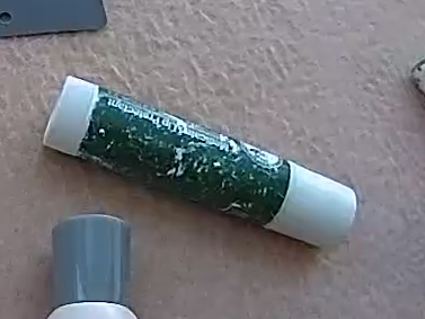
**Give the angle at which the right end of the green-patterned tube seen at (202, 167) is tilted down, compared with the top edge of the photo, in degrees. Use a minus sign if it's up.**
22

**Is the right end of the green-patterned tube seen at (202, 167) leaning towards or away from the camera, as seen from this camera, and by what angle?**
away from the camera by 16°

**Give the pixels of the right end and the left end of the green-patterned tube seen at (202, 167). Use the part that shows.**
(352, 228) and (51, 109)

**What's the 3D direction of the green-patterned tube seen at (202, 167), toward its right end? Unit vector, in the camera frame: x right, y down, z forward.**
x=0.90, y=0.35, z=0.27

